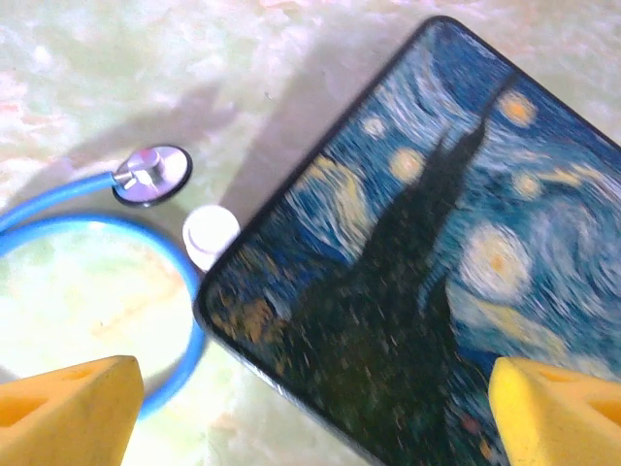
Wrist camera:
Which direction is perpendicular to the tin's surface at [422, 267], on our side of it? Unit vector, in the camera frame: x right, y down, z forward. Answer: x=0.16, y=-0.22, z=-0.96
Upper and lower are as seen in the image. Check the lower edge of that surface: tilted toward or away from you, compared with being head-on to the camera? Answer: toward
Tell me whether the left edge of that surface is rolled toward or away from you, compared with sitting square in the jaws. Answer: toward
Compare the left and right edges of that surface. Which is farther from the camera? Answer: right
